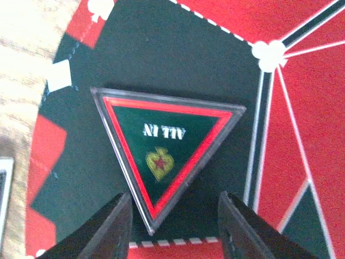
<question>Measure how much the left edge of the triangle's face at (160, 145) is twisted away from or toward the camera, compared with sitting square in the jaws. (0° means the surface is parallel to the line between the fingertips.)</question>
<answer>0°</answer>
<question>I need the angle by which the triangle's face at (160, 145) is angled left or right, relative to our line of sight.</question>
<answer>4° left</answer>
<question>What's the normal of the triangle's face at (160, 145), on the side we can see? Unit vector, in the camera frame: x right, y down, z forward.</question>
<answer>x=-0.01, y=-0.03, z=-1.00</answer>
